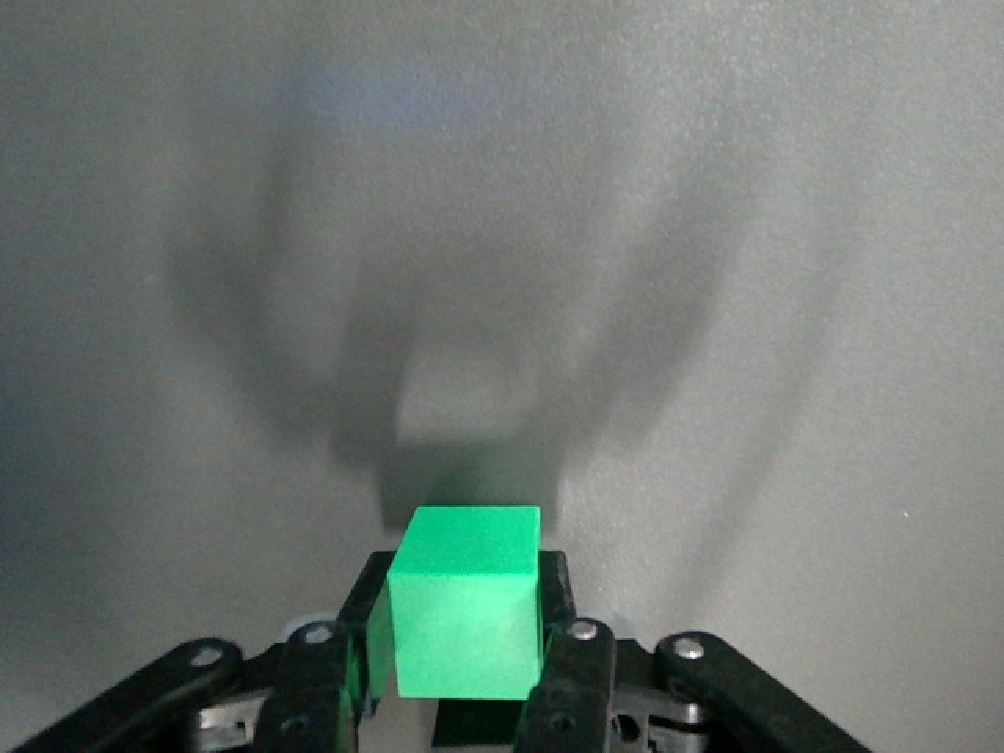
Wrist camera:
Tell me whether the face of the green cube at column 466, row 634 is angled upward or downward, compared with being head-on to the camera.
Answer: down
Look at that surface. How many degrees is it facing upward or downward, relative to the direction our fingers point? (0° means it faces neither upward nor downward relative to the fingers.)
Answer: down by 6°
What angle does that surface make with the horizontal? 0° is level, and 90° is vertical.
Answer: 5°
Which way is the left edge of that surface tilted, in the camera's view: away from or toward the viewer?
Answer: away
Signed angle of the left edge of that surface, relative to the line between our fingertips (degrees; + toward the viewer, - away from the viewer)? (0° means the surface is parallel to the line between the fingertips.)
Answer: -4
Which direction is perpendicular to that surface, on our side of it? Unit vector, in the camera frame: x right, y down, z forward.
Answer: [-0.07, 0.19, -0.98]
